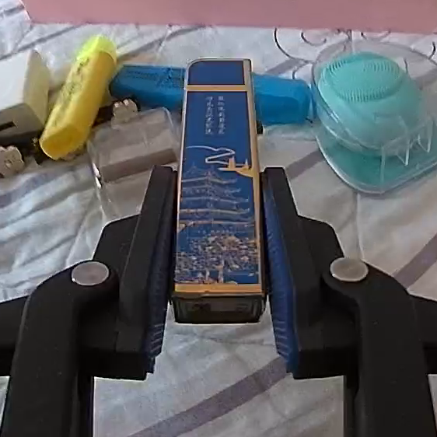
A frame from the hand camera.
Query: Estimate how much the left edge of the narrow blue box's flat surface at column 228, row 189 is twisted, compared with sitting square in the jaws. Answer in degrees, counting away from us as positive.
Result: 1
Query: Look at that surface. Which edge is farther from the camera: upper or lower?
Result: The upper edge
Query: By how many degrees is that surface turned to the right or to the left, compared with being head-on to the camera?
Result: 0 deg
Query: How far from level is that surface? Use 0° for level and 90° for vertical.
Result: 8 deg
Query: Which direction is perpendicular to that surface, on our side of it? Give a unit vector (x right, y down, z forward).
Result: [-0.01, -0.58, -0.82]
